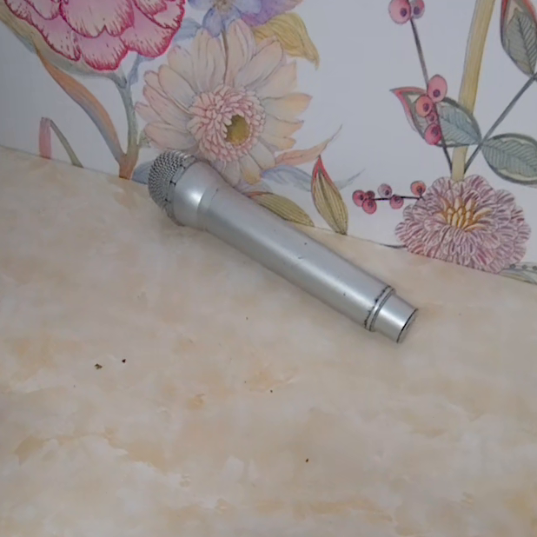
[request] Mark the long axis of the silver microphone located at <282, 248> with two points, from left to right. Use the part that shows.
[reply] <150, 166> and <408, 326>
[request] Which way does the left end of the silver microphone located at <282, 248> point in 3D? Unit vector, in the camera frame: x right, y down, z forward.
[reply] [-0.79, -0.45, 0.41]
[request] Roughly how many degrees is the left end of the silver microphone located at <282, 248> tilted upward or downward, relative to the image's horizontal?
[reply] 32 degrees up.
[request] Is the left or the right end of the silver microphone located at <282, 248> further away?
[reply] Left.
